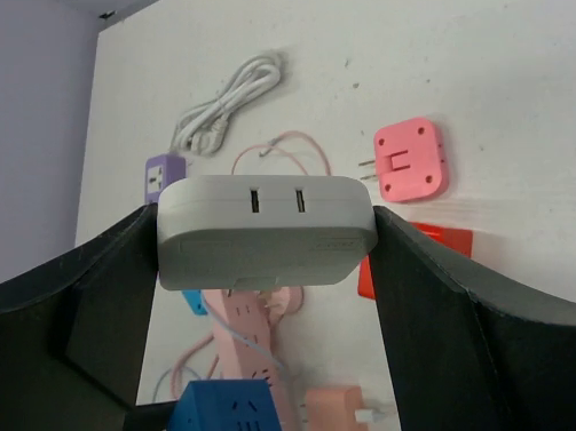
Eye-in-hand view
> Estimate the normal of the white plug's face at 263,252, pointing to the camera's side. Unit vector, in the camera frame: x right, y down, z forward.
x=0.12, y=0.88, z=-0.45
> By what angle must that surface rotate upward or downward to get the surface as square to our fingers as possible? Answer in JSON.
{"turn": "up", "degrees": 6}
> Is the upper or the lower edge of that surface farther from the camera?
The lower edge.
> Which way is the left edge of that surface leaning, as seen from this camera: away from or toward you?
Toward.
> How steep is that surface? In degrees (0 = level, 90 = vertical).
78°.
